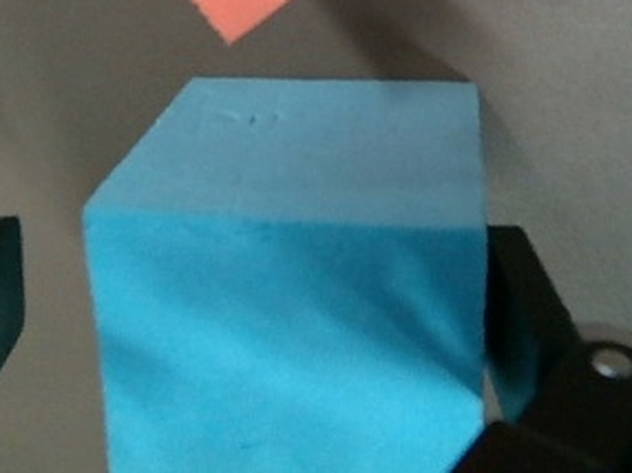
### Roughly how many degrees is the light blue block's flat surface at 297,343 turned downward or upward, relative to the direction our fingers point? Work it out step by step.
Normal (right, down, forward): [-0.08, 0.49, -0.87]
Fingers: [-0.01, -0.40, 0.92]
Result: 6° downward

